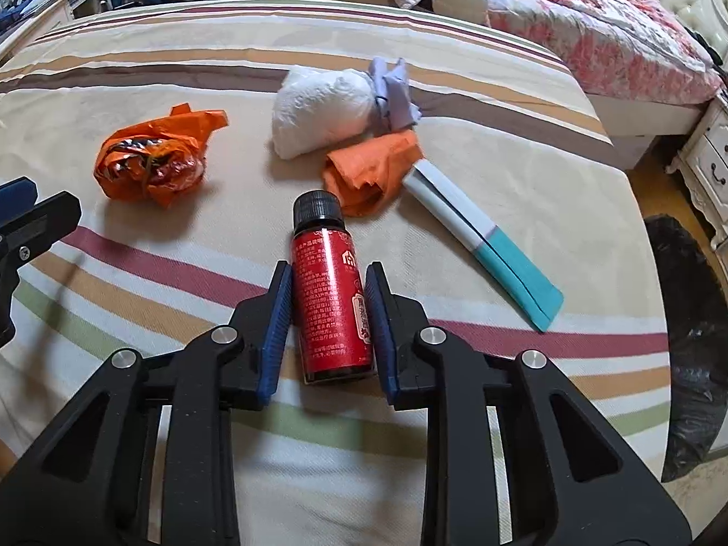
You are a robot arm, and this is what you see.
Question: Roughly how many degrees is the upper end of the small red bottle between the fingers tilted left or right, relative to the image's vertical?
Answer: 8 deg left

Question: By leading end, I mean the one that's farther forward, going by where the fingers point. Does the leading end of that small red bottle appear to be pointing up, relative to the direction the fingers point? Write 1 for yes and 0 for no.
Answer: 1

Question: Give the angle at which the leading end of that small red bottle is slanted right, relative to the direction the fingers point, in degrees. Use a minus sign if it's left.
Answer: -9

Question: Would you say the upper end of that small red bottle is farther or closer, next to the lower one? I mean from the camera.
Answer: Farther

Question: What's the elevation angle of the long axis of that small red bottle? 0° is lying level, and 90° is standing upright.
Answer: 0 deg

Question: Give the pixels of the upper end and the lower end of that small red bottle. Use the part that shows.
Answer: column 314, row 190 and column 341, row 380

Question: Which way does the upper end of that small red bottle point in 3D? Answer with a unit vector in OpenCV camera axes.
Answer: x=-0.18, y=-0.90, z=0.40

